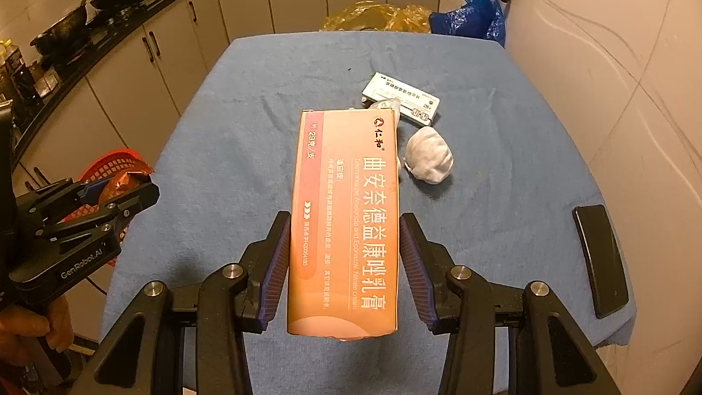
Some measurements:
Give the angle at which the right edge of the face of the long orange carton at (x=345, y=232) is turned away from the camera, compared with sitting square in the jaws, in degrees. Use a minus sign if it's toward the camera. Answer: -5
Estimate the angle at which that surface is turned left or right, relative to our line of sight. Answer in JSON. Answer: {"direction": "left", "degrees": 4}
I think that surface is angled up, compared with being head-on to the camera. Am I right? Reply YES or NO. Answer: YES
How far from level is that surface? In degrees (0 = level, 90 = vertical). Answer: 16 degrees
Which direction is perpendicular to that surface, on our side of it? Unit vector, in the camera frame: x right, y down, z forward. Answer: x=-0.05, y=-0.29, z=-0.96
